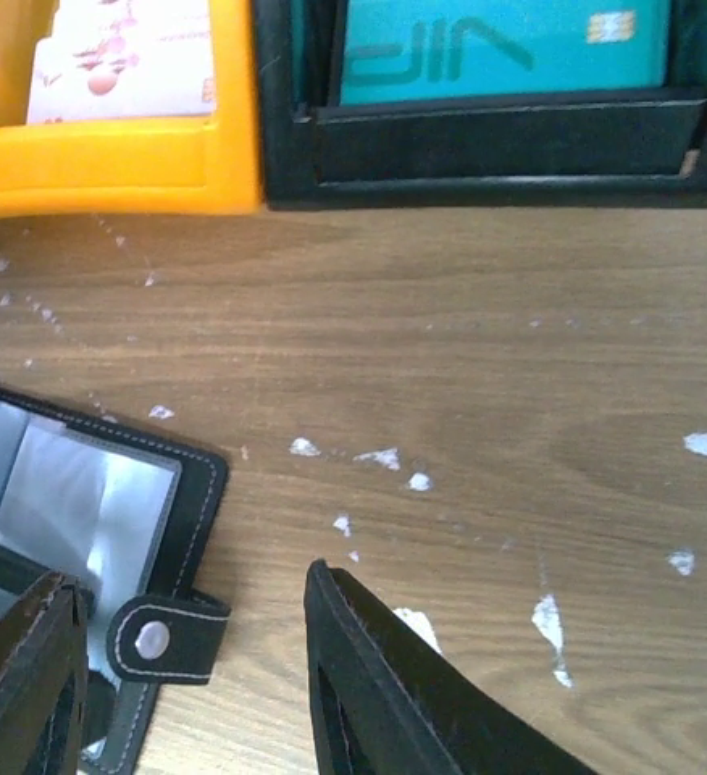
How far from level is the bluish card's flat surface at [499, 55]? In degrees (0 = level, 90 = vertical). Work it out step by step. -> Normal (right, down, forward): x=-0.03, y=-0.15, z=-0.99
Up: x=-0.06, y=-0.23, z=-0.97
Result: 5°
